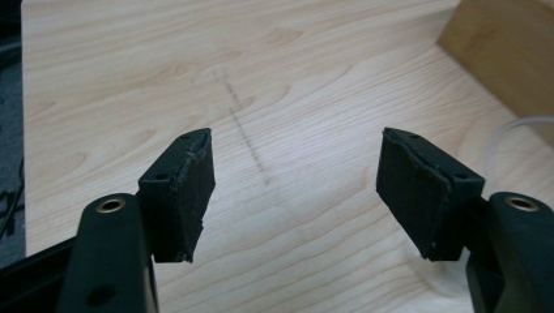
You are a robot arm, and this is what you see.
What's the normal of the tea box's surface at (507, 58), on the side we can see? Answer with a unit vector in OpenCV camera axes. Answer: x=-0.91, y=0.33, z=-0.24
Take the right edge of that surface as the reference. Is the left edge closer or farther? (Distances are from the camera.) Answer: farther
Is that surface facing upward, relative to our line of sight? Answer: no
